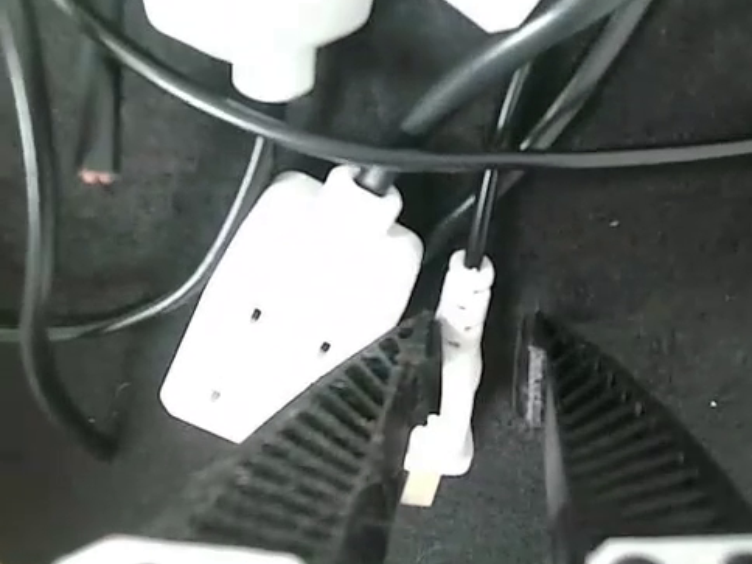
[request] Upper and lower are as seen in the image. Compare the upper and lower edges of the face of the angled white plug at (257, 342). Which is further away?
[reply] Lower
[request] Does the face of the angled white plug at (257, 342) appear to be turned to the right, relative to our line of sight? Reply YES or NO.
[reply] NO
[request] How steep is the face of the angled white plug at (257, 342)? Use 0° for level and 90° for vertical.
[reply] 9°
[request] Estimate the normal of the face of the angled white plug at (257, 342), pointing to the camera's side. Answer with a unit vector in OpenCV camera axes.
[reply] x=-0.21, y=0.41, z=-0.89
